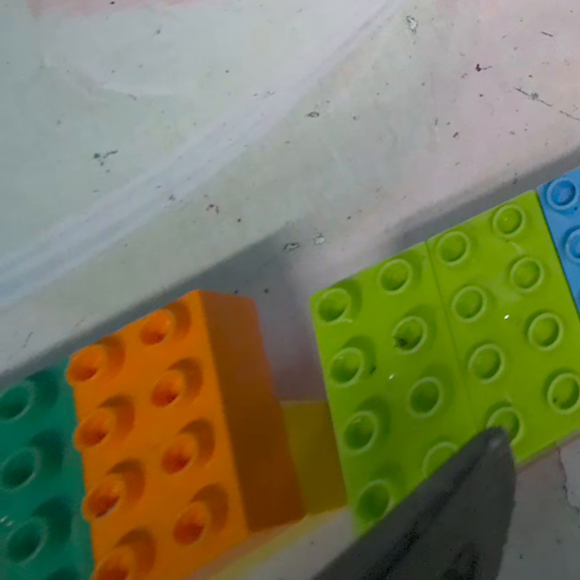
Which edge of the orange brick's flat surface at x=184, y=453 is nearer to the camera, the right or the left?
Right.
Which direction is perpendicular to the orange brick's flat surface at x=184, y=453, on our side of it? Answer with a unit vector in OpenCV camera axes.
x=-0.60, y=-0.18, z=-0.77
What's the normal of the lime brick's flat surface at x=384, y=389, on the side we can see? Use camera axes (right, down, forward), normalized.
x=-0.59, y=-0.21, z=-0.78
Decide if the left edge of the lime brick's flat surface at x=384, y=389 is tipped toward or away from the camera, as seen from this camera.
Away.
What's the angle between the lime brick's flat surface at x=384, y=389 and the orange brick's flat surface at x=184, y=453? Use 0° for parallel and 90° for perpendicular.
2 deg.
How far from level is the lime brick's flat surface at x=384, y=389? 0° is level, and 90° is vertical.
1 deg.
